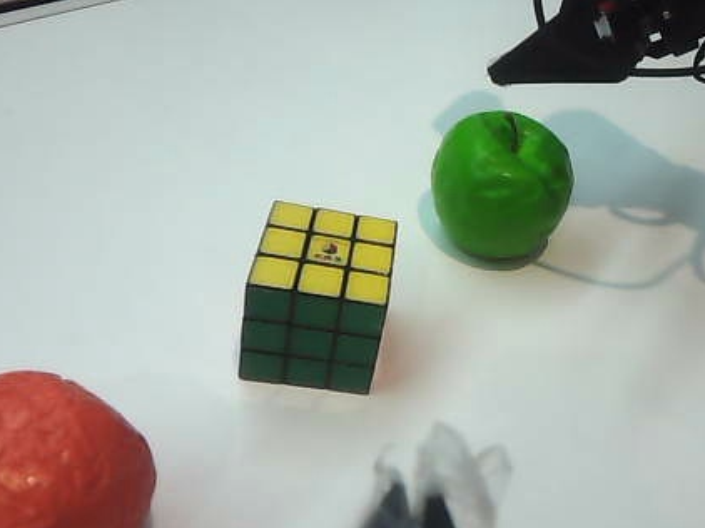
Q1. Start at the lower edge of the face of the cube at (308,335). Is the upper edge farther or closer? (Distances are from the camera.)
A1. closer

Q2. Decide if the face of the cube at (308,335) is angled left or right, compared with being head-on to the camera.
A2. left

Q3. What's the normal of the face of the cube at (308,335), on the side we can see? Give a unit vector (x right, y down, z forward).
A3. x=-0.13, y=0.64, z=-0.76

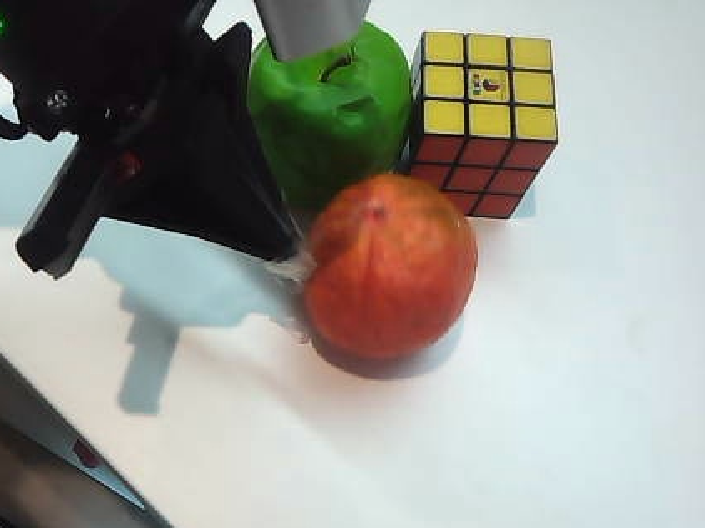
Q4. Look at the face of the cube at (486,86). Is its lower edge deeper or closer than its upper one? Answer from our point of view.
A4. closer

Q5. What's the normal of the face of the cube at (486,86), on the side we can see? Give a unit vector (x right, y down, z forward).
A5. x=0.17, y=-0.48, z=-0.86

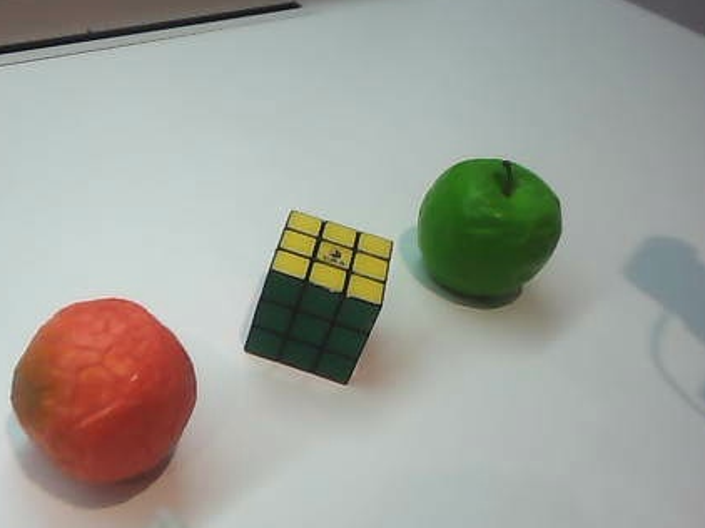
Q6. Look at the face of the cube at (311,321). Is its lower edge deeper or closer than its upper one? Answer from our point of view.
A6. deeper

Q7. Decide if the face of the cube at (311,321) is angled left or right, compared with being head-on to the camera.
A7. left

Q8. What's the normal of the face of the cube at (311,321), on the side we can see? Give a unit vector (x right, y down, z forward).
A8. x=-0.15, y=0.54, z=-0.82

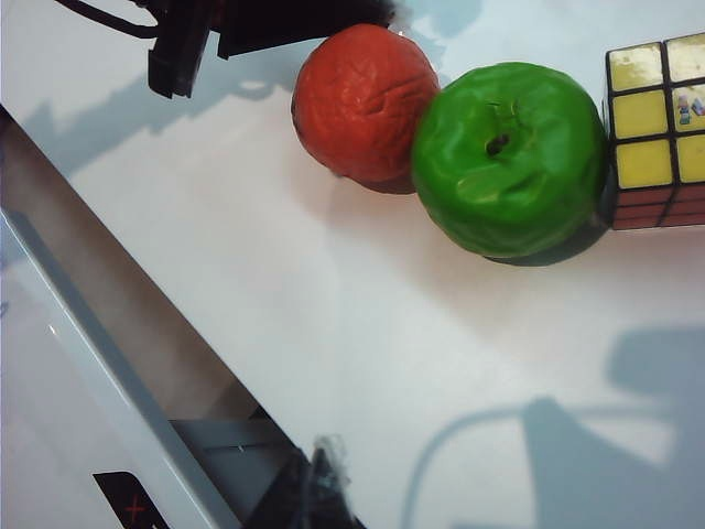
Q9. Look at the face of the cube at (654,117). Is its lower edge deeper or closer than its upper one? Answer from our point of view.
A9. closer

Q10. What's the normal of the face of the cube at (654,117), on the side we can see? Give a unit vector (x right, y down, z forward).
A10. x=-0.42, y=-0.17, z=-0.89

